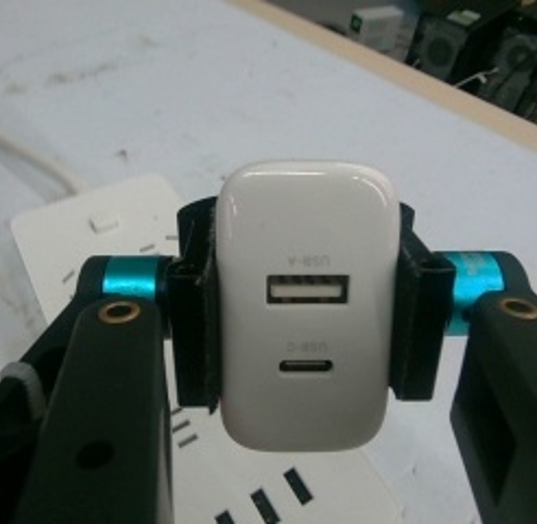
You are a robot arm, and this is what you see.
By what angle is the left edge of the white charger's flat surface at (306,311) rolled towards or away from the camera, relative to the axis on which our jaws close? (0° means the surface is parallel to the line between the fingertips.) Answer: 2 deg away
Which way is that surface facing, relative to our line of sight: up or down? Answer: down
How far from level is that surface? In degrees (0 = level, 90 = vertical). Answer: 53 deg
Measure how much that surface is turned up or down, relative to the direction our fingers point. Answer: 6 deg up
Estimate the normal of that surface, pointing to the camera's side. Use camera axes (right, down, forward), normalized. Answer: [0.01, 0.20, -0.98]
